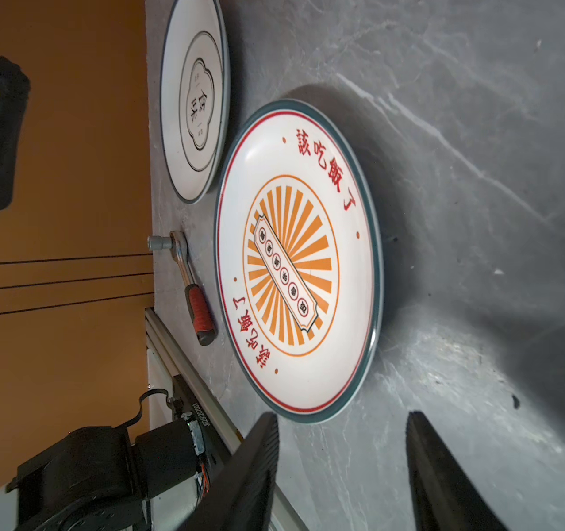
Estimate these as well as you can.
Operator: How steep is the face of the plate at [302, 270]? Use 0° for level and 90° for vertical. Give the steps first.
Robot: Normal (right, down, forward): x=-0.84, y=0.07, z=-0.55
Up: x=-0.84, y=0.09, z=-0.53
Result: 1 degree
